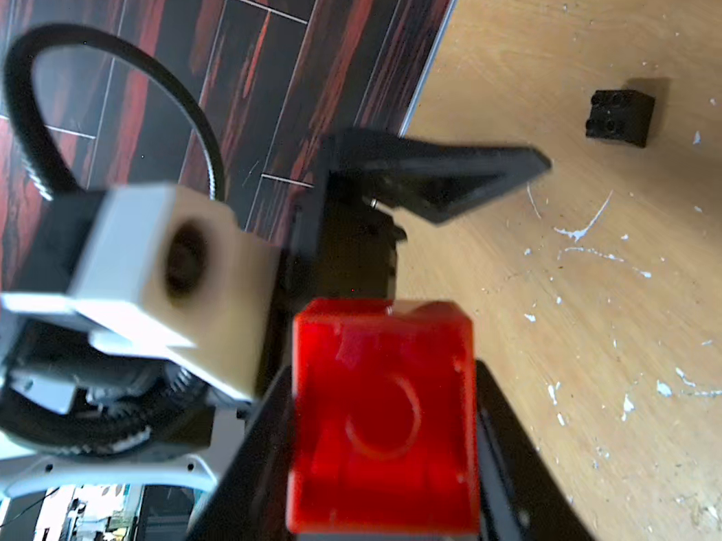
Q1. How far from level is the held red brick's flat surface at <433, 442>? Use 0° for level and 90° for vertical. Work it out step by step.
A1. Normal (right, down, forward): [-0.11, 0.05, -0.99]
Up: [-0.91, -0.14, -0.39]
Result: 61 degrees.

